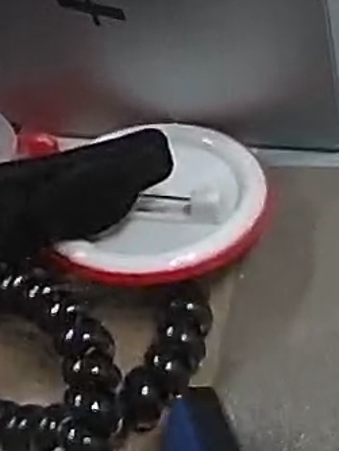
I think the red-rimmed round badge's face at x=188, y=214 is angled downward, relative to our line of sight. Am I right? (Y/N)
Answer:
N
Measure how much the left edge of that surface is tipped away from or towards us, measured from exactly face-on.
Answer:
away by 8 deg
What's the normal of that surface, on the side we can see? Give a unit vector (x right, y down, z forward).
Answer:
[-0.11, -0.70, -0.71]
